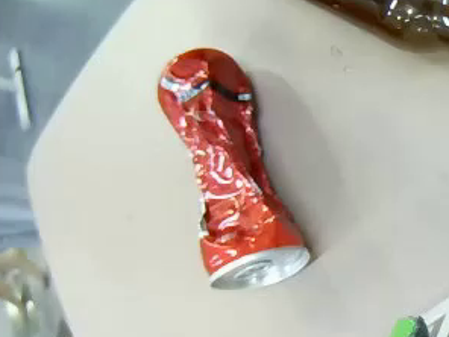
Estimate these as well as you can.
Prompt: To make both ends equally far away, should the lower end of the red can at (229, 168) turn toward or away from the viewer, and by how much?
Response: turn it 29° away from the viewer

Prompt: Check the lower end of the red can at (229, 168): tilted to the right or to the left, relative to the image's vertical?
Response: right

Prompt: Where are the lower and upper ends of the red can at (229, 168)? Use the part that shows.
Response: (265, 286) and (200, 47)

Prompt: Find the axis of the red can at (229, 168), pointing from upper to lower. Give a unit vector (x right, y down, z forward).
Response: (0.24, 0.85, -0.46)

